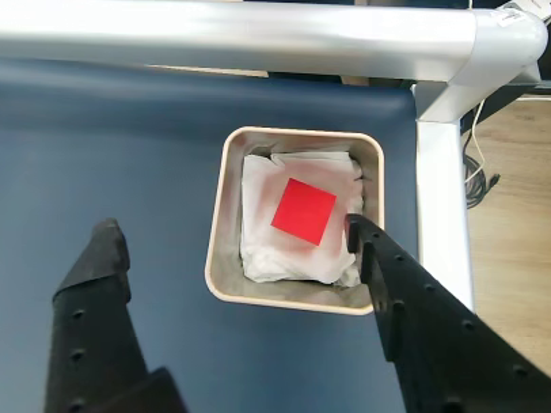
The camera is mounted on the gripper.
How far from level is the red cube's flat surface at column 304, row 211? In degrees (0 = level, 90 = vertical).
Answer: 3°
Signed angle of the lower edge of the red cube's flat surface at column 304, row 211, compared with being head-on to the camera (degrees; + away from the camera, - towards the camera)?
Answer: -5
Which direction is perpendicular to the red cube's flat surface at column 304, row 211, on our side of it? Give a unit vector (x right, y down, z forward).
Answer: [-0.07, -0.10, -0.99]
